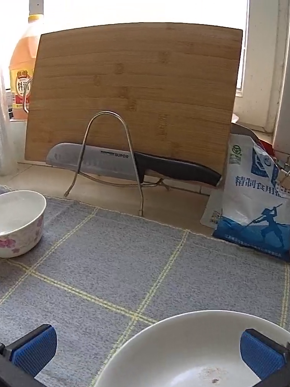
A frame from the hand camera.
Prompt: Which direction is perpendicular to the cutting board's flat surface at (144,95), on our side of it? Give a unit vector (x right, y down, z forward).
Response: [-0.33, 0.13, -0.94]

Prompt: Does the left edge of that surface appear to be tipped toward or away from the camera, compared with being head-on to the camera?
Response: away from the camera

